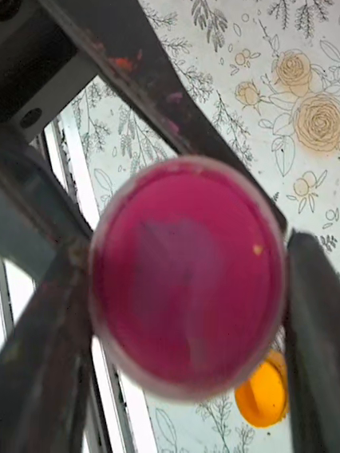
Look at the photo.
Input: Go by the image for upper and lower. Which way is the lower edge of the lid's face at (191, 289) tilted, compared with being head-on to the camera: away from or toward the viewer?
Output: away from the viewer
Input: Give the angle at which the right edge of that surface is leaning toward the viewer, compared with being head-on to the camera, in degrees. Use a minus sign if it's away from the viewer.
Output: 2
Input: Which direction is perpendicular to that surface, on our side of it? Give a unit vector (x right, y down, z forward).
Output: x=-0.07, y=0.07, z=-1.00
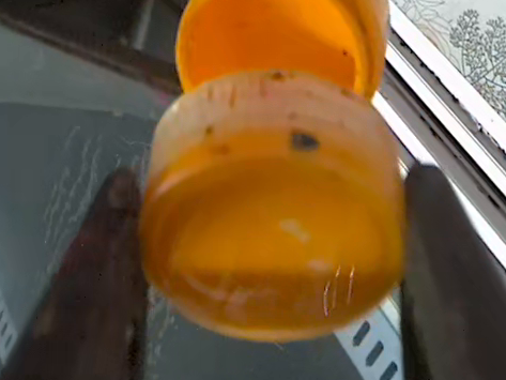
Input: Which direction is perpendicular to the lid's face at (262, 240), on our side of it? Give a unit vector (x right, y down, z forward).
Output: x=-0.03, y=0.65, z=-0.76
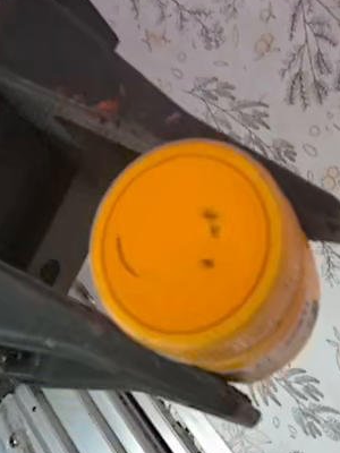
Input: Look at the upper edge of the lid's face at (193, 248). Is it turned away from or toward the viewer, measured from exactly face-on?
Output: away from the viewer
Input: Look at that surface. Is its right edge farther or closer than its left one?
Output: closer
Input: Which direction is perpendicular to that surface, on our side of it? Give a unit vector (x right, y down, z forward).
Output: x=-0.18, y=-0.21, z=-0.96
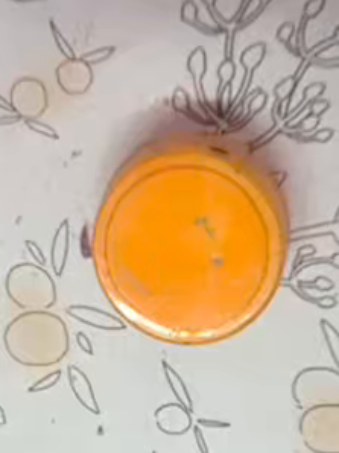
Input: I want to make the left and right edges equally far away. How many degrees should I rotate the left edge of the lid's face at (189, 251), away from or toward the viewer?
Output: turn it toward the viewer by 2 deg
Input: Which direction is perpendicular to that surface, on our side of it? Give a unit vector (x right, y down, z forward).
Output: x=-0.05, y=0.22, z=-0.97
